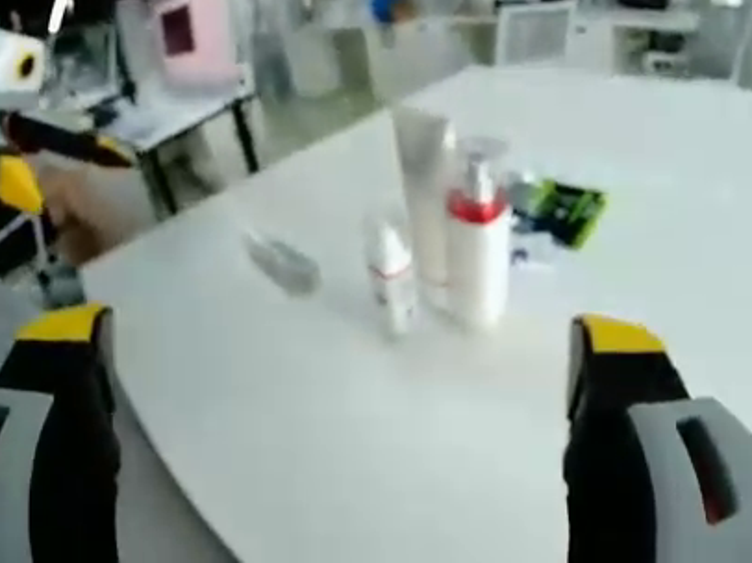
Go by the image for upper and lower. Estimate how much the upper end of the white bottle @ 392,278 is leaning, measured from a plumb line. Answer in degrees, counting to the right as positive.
0
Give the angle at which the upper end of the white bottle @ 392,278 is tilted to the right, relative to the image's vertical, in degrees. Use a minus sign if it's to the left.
-10
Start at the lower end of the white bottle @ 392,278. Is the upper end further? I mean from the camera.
no
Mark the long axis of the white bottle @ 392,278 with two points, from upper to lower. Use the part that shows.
382,219 and 401,336
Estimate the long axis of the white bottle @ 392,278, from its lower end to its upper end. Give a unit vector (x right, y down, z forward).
(-0.15, -0.78, -0.61)
